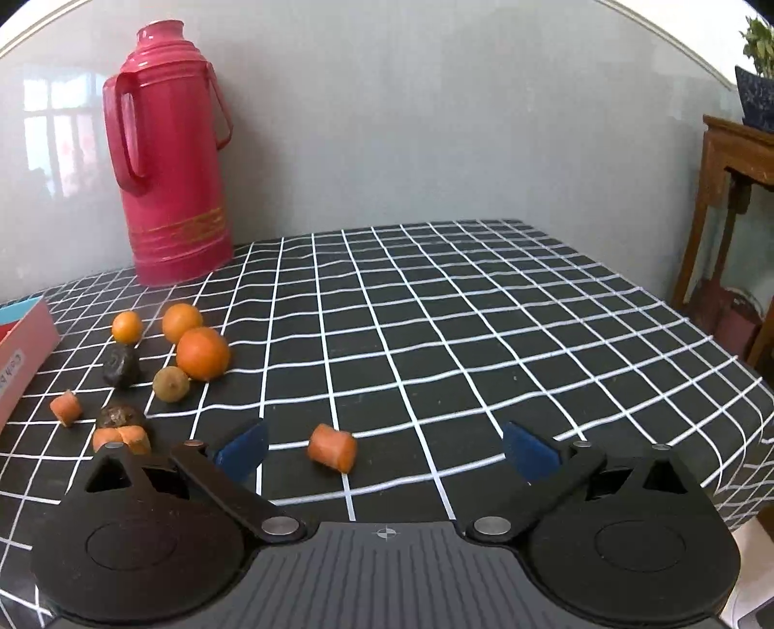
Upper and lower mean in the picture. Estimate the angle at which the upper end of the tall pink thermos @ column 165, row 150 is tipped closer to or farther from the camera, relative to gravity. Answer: 1 degree closer to the camera
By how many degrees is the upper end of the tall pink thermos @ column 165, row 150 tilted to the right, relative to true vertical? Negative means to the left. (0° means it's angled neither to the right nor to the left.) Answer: 2
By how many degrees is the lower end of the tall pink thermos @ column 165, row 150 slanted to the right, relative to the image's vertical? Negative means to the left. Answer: 5
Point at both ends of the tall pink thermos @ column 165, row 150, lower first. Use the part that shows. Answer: column 186, row 281 and column 164, row 19
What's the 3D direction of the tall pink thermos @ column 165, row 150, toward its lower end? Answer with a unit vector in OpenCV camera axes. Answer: [-0.02, 0.87, 0.49]
